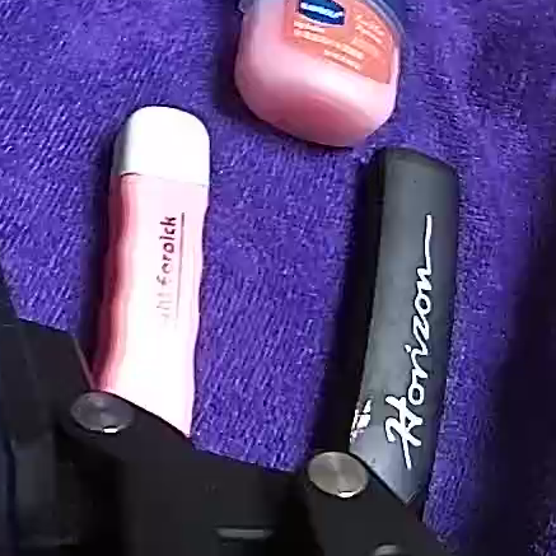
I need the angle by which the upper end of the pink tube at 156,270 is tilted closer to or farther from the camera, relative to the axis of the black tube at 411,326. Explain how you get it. Ends: upper 164,107; lower 138,432
Axis, lower to upper (right, down, forward): x=0.00, y=-0.96, z=0.27
Other ends: upper 416,147; lower 387,504
Other axis, lower to upper: x=0.10, y=-0.93, z=0.34
Result: Closer to the camera by 4 degrees
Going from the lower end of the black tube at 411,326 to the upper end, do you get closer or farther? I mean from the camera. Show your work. Ends: upper 416,147; lower 387,504
Axis, lower to upper (right, down, forward): x=0.10, y=-0.93, z=0.34
Result: Farther
